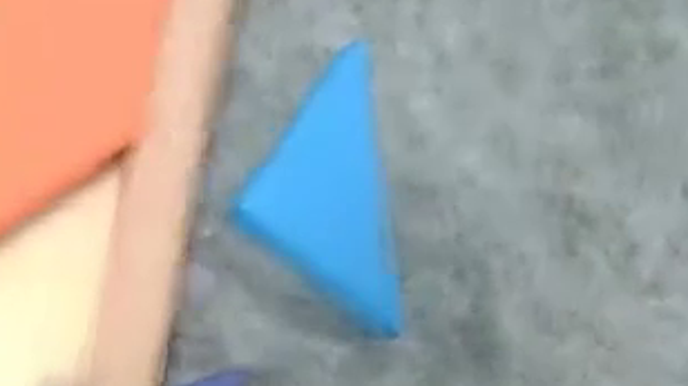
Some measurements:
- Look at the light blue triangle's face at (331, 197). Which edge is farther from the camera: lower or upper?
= The upper edge.
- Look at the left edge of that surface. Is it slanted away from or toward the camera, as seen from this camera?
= Toward.
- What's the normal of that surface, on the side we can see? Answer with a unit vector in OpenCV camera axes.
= x=0.38, y=-0.22, z=-0.90
